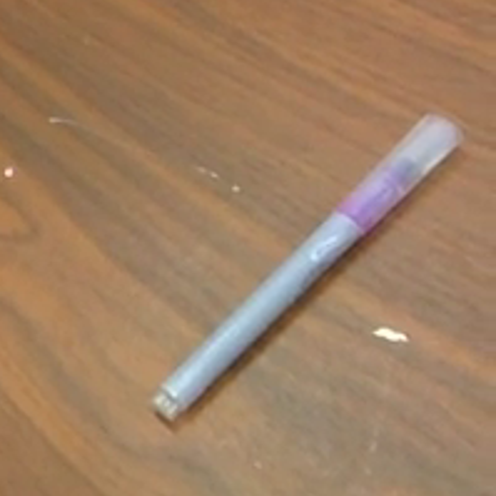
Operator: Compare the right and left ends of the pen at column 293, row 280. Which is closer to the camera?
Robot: left
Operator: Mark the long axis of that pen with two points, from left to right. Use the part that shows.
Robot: column 158, row 414 and column 451, row 122
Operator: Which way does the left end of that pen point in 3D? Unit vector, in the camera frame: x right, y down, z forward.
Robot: x=-0.64, y=0.72, z=-0.26
